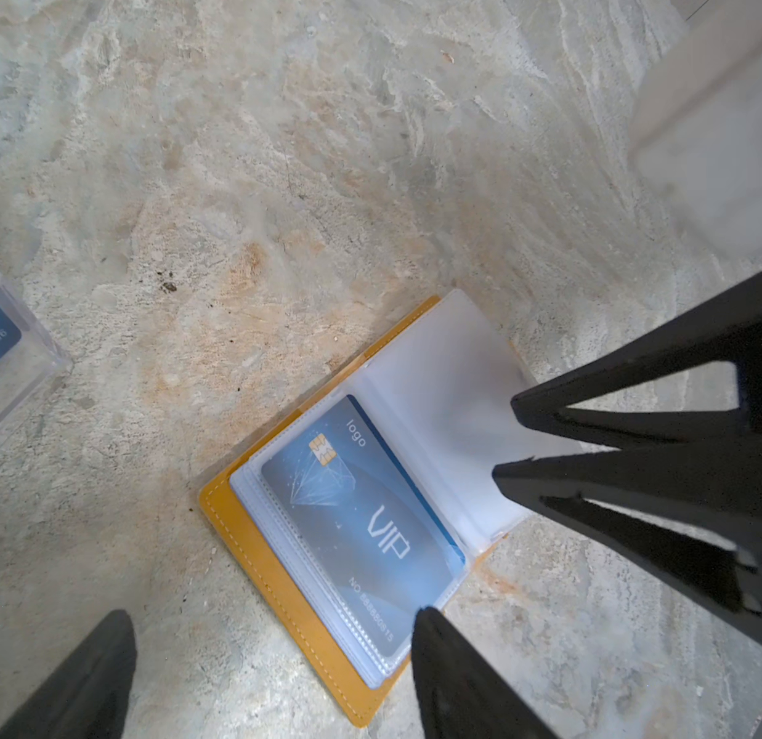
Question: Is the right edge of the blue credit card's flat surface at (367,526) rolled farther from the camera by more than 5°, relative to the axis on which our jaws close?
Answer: yes

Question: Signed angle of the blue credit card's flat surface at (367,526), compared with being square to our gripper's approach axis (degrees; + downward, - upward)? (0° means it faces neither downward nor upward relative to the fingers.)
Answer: -42

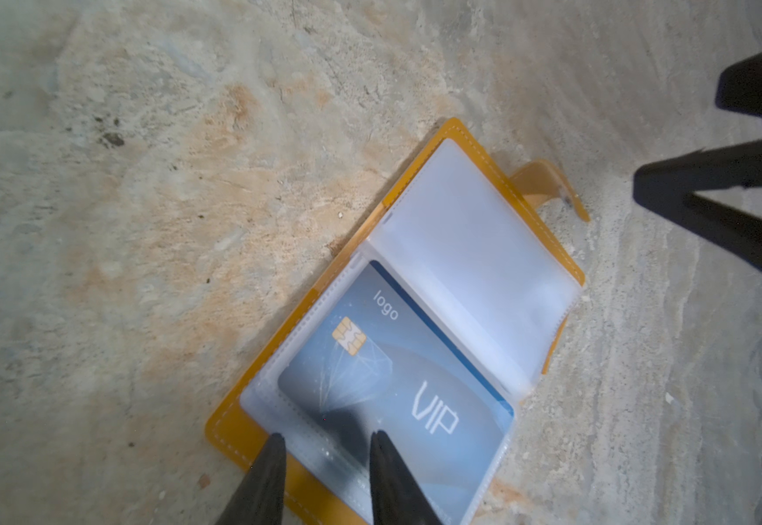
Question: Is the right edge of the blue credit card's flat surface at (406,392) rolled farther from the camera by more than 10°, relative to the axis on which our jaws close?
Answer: yes

